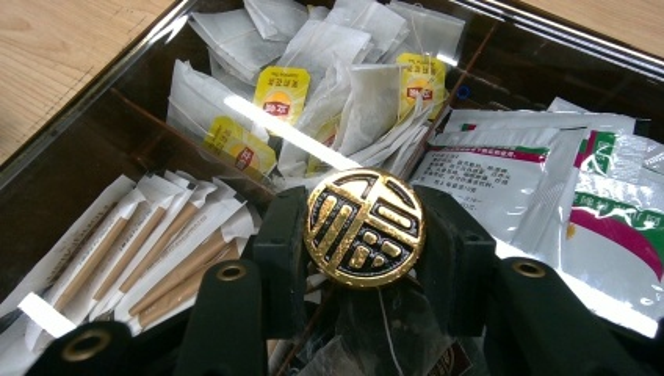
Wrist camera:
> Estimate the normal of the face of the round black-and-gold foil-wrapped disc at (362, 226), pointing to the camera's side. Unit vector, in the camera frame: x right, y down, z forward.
x=-0.04, y=-0.32, z=-0.95
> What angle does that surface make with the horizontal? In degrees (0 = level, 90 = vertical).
1°
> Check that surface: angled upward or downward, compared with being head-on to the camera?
up
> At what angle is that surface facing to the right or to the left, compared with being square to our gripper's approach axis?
4° left
